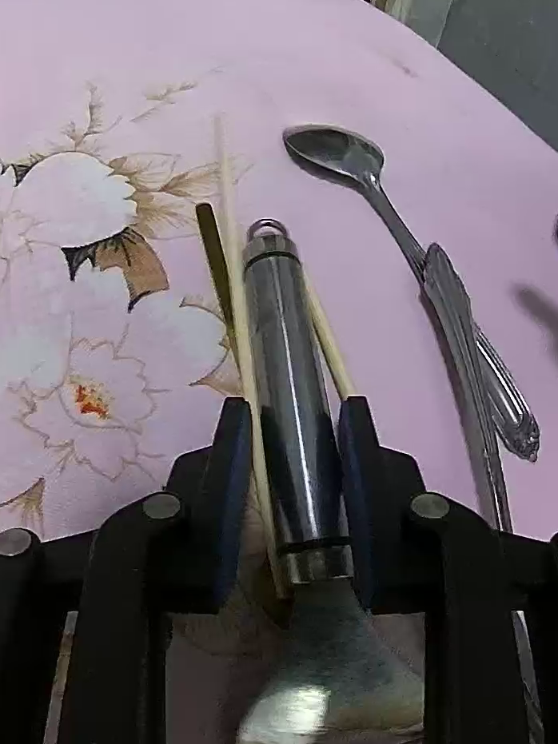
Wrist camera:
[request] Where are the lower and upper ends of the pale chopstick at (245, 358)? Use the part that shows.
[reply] (279, 598) and (219, 115)
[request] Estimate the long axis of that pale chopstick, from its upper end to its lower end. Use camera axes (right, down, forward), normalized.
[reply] x=0.14, y=0.85, z=-0.51
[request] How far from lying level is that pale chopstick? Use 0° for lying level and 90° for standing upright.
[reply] 4°
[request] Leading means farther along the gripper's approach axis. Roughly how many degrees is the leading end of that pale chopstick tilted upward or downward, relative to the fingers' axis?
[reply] upward by 34°
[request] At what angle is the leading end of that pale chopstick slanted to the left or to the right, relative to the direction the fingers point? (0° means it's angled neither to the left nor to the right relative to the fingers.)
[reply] to the left by 10°
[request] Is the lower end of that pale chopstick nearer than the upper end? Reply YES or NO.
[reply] YES
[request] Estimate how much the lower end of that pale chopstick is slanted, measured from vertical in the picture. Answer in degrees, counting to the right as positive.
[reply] 7
